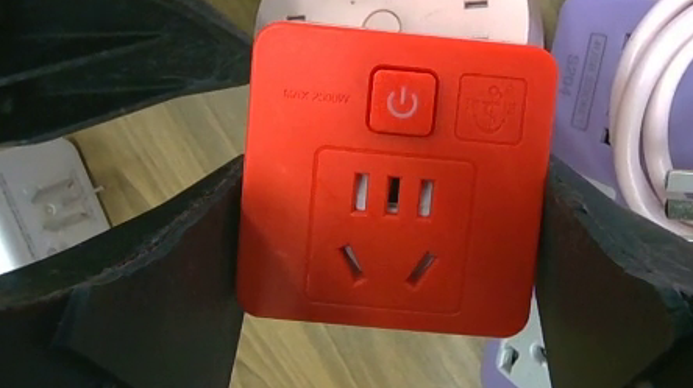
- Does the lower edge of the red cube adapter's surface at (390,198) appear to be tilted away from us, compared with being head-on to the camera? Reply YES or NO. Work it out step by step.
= Normal (right, down, forward): x=-0.12, y=0.21, z=-0.97
Result: YES
